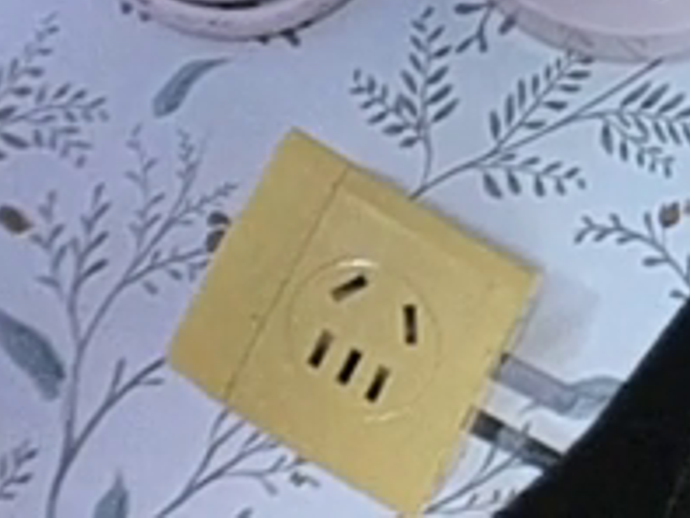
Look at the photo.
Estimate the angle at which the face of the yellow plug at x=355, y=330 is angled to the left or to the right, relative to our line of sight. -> 12° to the left
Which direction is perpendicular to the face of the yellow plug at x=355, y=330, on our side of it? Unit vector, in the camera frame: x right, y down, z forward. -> x=-0.21, y=-0.03, z=-0.98
